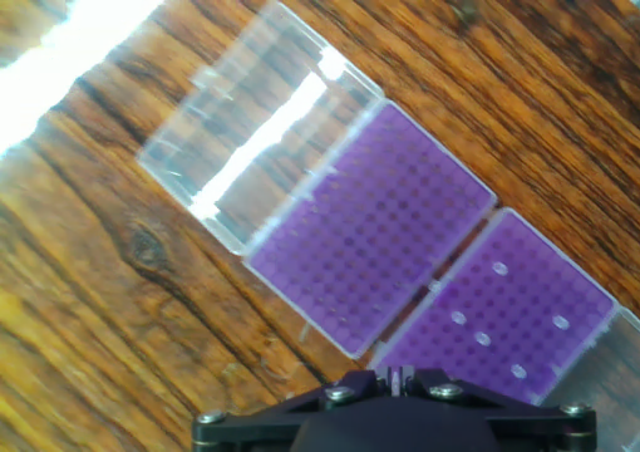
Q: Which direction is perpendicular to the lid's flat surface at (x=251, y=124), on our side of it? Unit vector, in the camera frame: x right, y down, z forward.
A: [-0.16, 0.00, -0.99]
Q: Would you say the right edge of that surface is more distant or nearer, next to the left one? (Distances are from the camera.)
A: nearer
